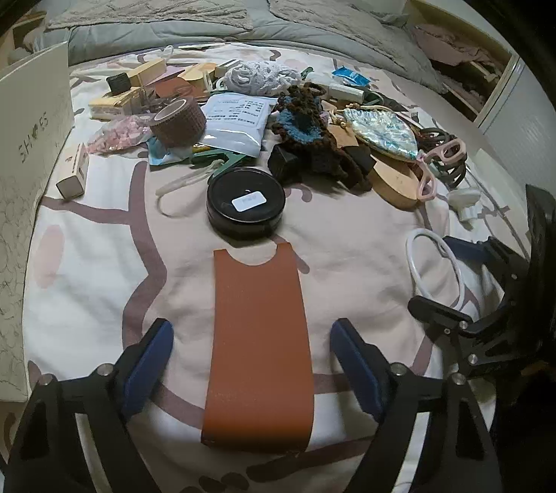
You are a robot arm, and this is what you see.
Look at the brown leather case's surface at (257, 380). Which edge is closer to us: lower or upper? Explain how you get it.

Normal (right, down, forward): (0.09, -0.70, -0.71)
Result: lower

